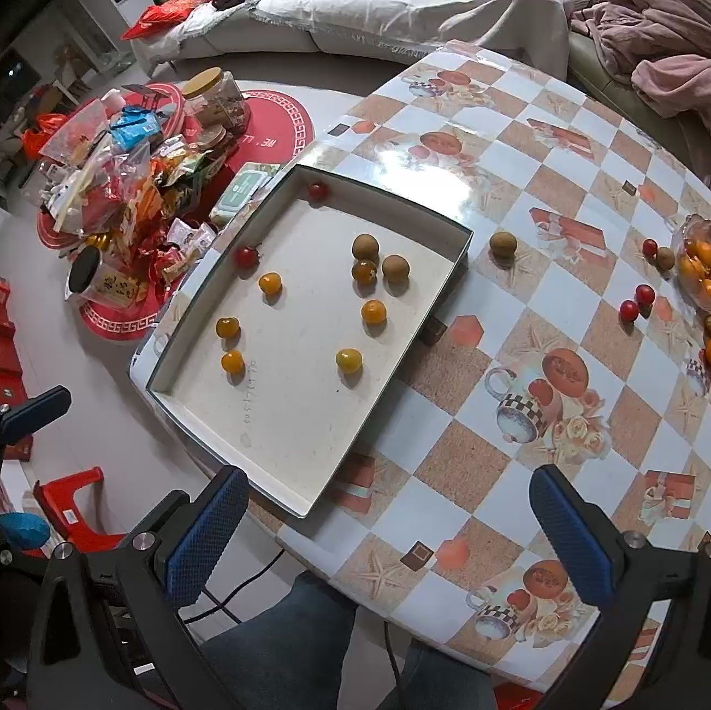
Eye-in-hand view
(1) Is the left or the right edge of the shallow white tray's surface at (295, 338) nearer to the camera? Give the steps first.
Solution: Normal (right, down, forward): (-0.16, -0.22, -0.96)
Result: The right edge
